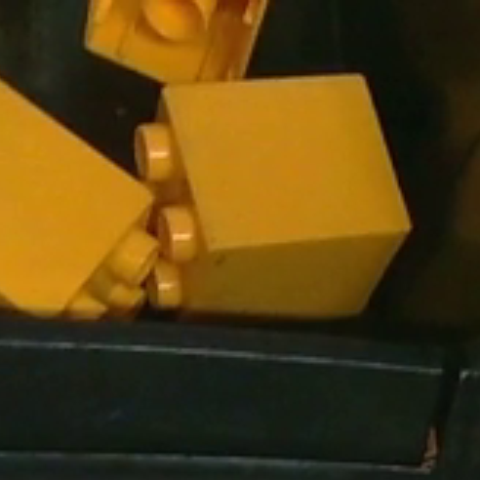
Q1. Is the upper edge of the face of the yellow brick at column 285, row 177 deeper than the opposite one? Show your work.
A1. Normal (right, down, forward): (0.21, -0.53, -0.82)
Result: Yes.

